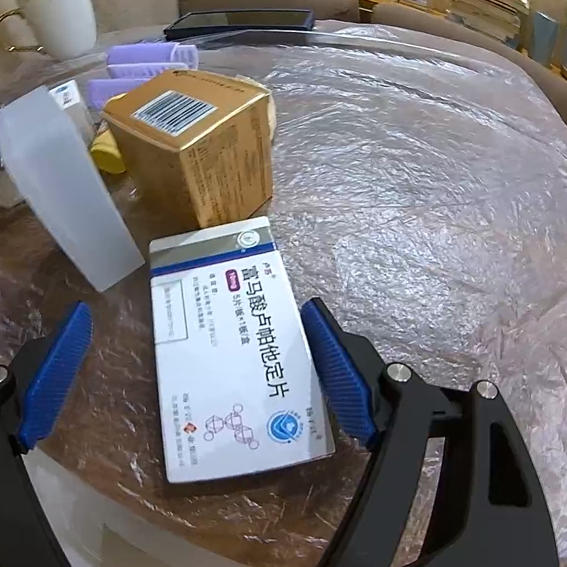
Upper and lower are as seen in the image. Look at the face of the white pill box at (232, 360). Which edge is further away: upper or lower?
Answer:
Upper.
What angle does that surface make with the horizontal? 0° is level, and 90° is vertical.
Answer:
1 degree.
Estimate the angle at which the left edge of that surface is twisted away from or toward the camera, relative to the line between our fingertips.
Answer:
Away by 10 degrees.
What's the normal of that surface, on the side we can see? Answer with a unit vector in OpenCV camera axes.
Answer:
[0.03, -0.48, -0.88]
